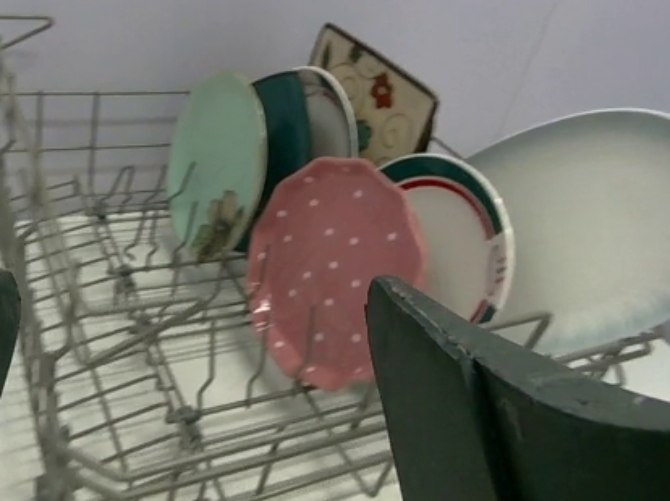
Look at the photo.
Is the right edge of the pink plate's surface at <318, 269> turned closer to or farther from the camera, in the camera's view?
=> closer to the camera
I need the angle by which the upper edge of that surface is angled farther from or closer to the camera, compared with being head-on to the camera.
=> farther from the camera by 5°
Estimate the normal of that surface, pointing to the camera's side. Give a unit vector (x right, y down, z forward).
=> [-0.63, -0.09, -0.77]
